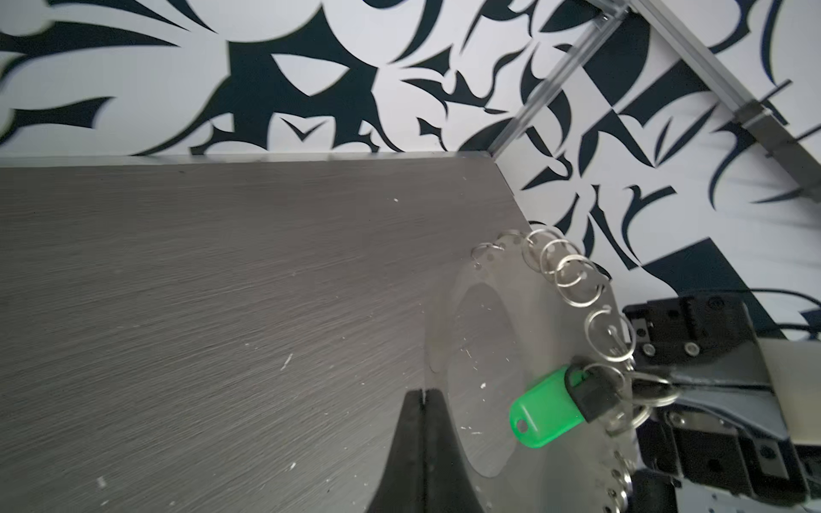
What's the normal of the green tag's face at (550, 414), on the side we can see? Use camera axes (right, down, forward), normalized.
x=-0.54, y=-0.11, z=-0.83
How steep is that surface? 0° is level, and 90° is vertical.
61 degrees
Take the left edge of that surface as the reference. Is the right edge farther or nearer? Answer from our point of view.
nearer
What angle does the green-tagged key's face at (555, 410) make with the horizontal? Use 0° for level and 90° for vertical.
61 degrees
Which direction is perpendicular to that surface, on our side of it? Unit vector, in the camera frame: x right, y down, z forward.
x=-0.54, y=-0.10, z=-0.84
